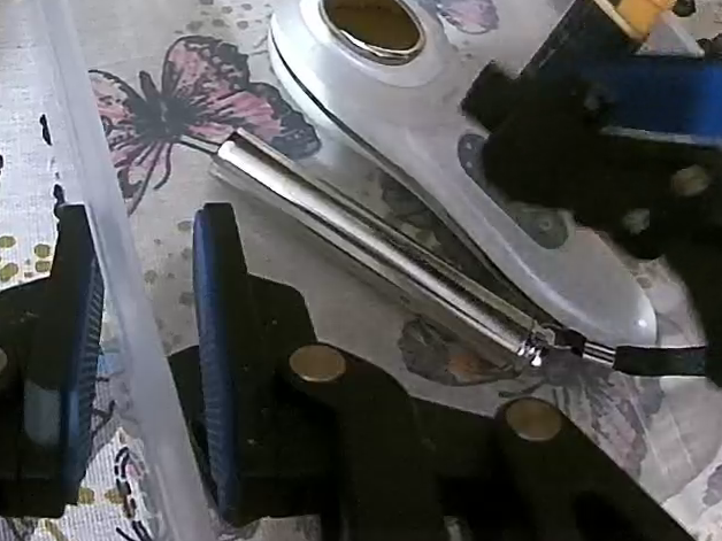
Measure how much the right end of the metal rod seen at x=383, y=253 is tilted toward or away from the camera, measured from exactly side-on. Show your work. Ends: right x=545, y=357; left x=220, y=145
Axis, left to right (right, down, forward): [0.83, 0.56, 0.06]
Result: 4° away
